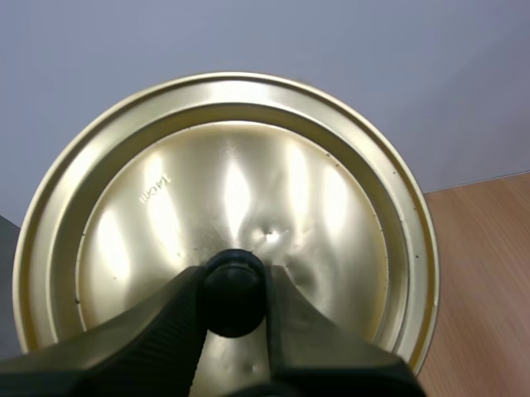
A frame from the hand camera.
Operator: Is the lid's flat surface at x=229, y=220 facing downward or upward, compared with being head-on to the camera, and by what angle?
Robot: 0 degrees
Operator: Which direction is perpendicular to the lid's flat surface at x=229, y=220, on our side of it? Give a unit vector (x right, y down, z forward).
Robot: [0.02, -0.07, -1.00]
